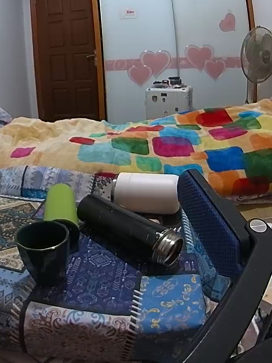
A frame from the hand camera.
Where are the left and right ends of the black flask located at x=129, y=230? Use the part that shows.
x=80, y=200 and x=179, y=256
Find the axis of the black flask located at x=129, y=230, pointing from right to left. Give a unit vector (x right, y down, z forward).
x=-0.75, y=-0.32, z=0.58
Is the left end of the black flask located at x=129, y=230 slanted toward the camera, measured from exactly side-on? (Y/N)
N
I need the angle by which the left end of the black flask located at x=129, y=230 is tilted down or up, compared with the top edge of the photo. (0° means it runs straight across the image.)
30 deg up
